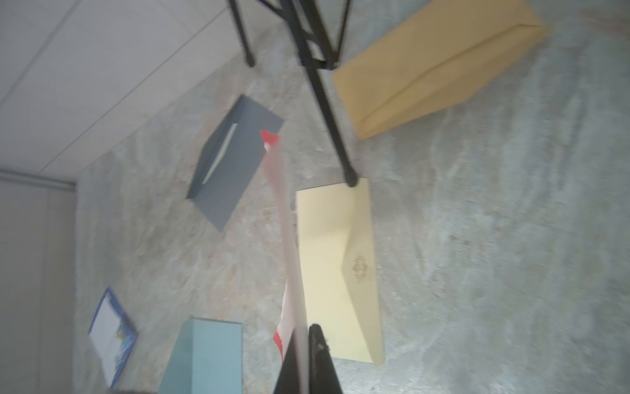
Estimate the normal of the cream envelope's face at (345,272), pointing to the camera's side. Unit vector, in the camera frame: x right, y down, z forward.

x=-0.38, y=-0.18, z=-0.91

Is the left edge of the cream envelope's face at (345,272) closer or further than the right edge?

further

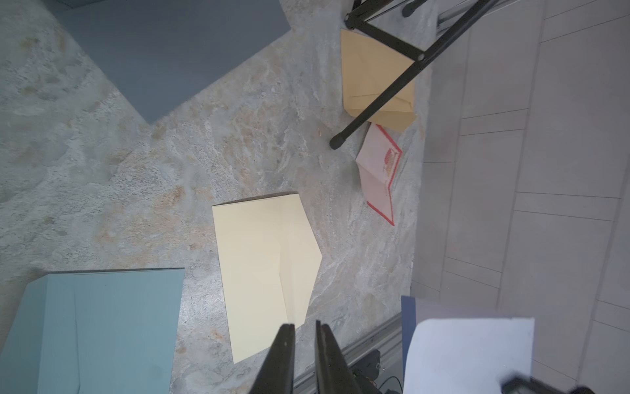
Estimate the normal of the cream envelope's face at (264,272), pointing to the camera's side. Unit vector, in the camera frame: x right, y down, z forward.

x=0.62, y=0.11, z=-0.78

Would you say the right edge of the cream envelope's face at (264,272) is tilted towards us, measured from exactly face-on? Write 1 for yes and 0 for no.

0

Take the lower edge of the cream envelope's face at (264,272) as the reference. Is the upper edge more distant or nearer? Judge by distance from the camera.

nearer

